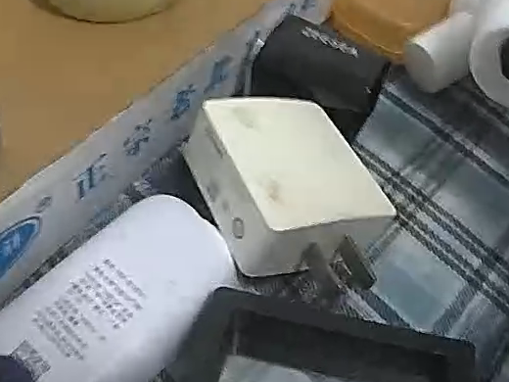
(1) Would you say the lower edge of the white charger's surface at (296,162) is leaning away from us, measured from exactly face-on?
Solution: Nope
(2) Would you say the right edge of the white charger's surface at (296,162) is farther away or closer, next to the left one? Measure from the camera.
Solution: Farther away
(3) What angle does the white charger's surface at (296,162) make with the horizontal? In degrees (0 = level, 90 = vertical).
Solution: 18 deg
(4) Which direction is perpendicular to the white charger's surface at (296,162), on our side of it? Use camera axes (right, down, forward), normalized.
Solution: (0.35, -0.66, -0.66)
